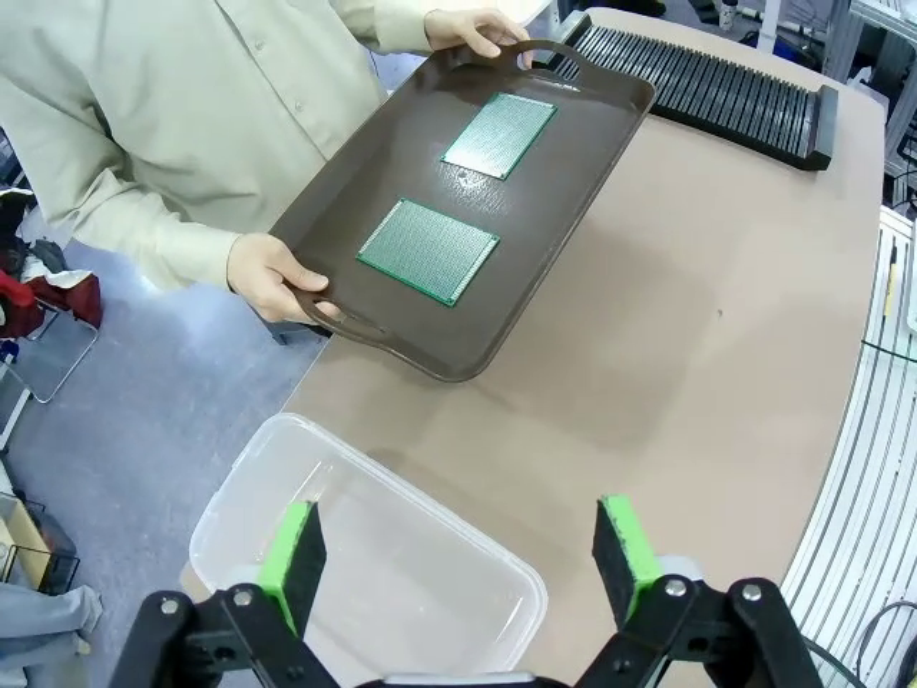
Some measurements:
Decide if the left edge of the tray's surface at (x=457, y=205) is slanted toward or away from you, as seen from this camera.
Away.
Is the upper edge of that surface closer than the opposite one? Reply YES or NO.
NO
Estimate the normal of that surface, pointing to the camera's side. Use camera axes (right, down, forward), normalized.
x=-0.24, y=-0.37, z=-0.90
